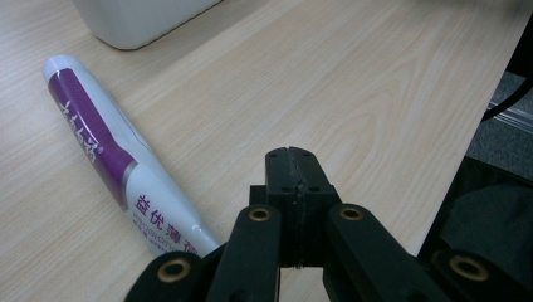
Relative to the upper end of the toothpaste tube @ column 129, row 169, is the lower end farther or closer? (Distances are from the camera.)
closer

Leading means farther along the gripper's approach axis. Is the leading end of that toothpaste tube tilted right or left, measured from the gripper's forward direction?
left

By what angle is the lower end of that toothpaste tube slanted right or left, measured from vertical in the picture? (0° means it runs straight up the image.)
right by 34°

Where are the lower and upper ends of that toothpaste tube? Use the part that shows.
column 194, row 265 and column 53, row 56

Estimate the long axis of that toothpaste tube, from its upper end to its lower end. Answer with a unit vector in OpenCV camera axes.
[0.66, 0.62, -0.43]

